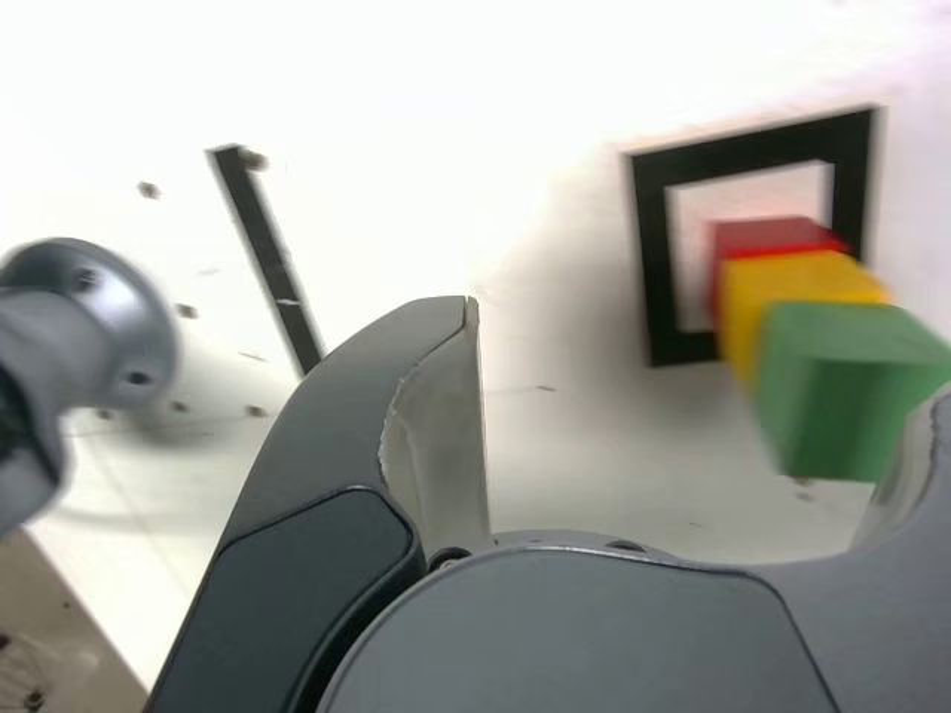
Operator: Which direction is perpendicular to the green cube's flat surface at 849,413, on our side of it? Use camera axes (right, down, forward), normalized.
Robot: (-0.23, 0.45, -0.86)
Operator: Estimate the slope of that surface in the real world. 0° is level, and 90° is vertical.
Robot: 4°.
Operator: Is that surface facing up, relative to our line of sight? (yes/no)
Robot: No.
